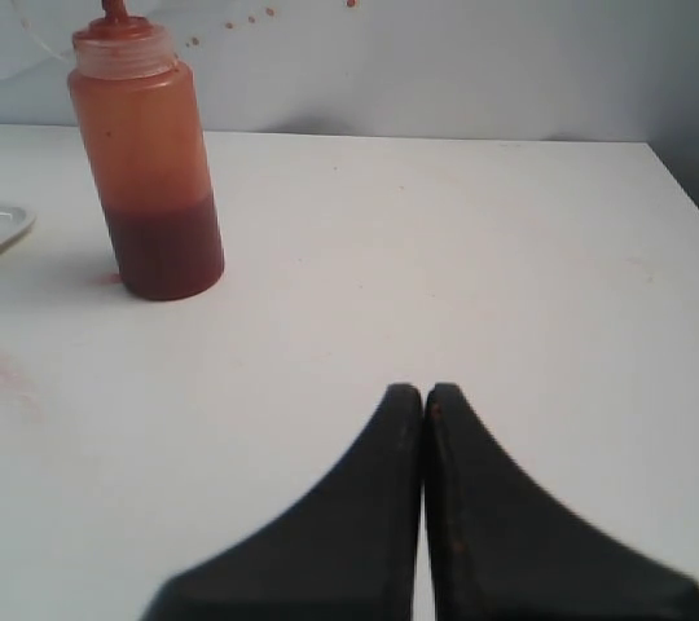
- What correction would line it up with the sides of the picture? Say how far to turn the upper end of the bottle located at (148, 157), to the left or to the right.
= turn it right by 12 deg
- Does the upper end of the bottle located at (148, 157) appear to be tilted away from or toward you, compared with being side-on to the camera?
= toward
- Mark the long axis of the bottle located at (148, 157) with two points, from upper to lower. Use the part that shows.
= (115, 0) and (178, 298)
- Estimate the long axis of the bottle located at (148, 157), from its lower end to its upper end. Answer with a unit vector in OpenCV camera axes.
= x=-0.03, y=-0.82, z=-0.57
